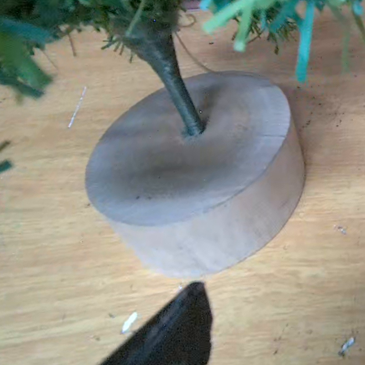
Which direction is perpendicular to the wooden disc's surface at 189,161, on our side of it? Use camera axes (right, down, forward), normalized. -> [-0.37, -0.61, -0.70]
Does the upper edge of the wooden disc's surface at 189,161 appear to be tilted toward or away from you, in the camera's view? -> away
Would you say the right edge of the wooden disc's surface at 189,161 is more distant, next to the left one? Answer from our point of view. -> no
